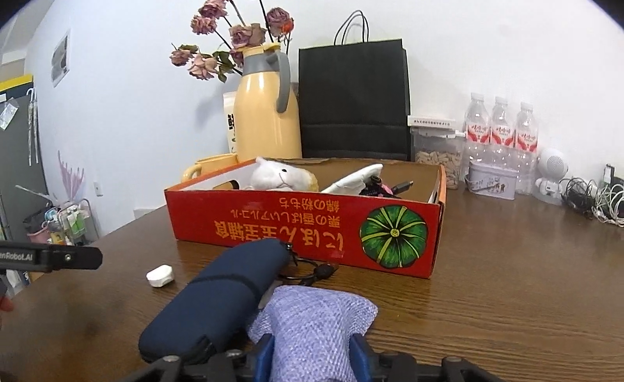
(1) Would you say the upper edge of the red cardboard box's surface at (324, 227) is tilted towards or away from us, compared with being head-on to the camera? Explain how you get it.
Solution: Normal (right, down, forward): x=-0.40, y=0.28, z=-0.87
Result: Towards.
